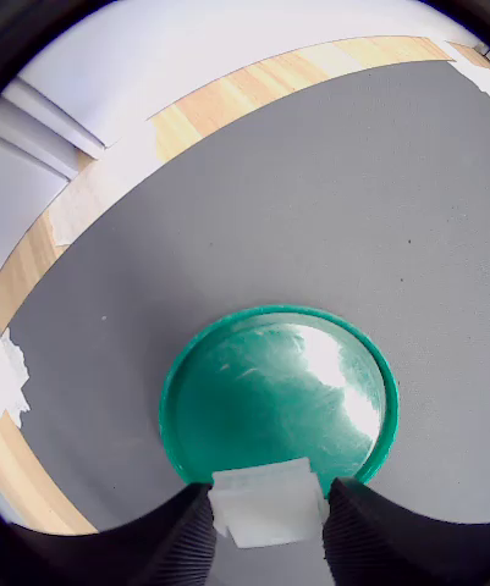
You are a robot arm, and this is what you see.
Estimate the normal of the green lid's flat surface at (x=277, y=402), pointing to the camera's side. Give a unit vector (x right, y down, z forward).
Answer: [-0.08, -0.02, -1.00]
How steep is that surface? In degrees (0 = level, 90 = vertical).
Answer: 1°
